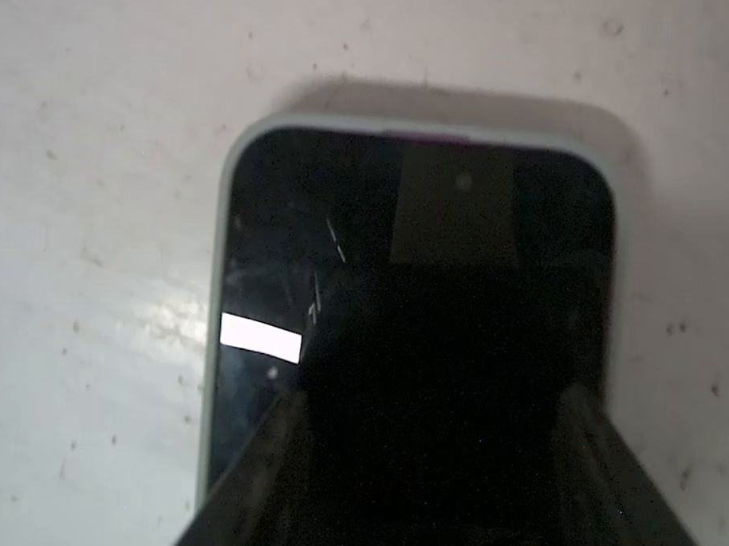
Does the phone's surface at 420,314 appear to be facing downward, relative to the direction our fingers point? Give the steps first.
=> Normal (right, down, forward): x=-0.16, y=0.34, z=-0.93
Fingers: x=0.09, y=-0.68, z=0.73
Result: no
